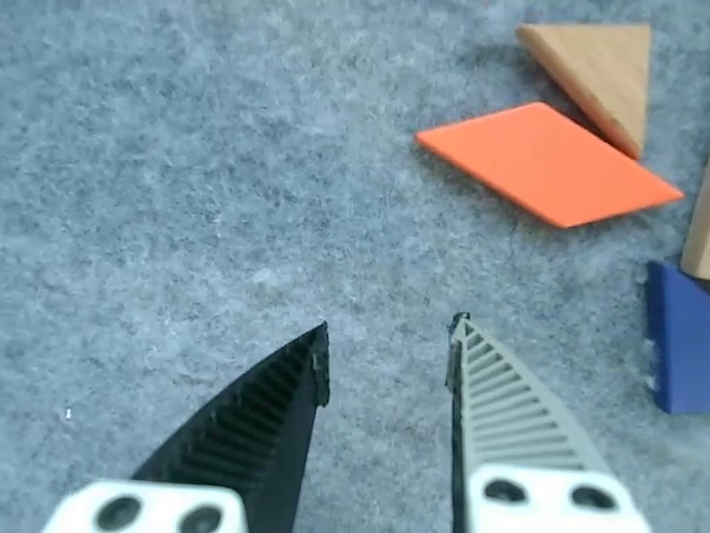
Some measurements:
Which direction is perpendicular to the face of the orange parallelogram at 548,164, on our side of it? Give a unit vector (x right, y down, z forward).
x=-0.03, y=0.17, z=-0.99
